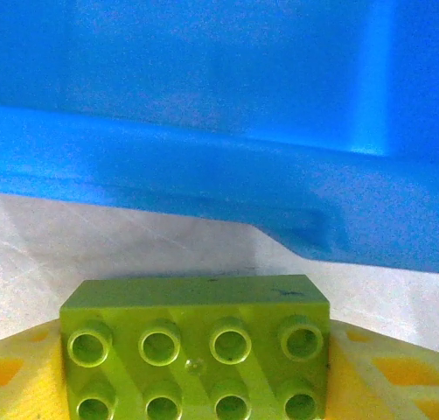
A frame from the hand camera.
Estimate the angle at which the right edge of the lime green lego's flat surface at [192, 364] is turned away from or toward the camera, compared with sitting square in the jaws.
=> 2 deg toward the camera
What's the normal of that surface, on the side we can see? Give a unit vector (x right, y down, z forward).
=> [0.05, 0.02, -1.00]
